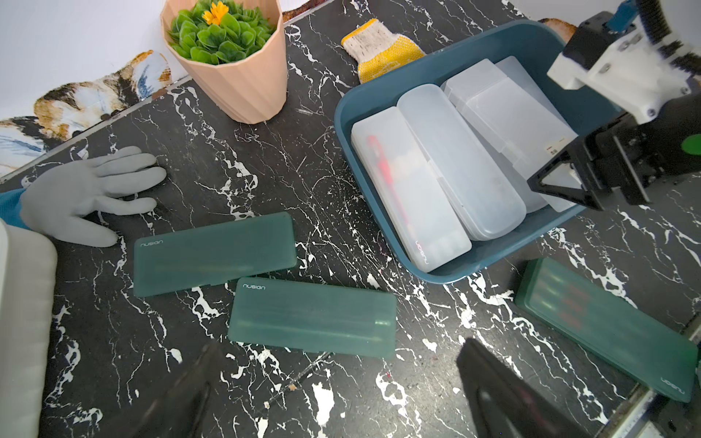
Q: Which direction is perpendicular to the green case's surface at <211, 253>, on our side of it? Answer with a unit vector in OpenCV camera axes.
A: x=0.06, y=-0.22, z=-0.97
